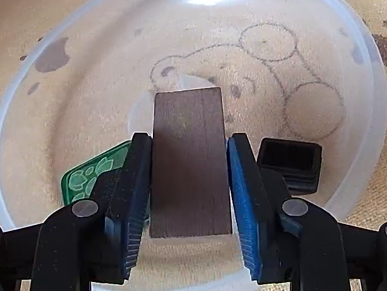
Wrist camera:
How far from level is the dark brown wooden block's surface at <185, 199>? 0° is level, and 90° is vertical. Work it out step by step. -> Normal (right, down, forward): [-0.12, -0.29, -0.95]
Up: [-0.27, -0.48, -0.83]
Result: 16°.
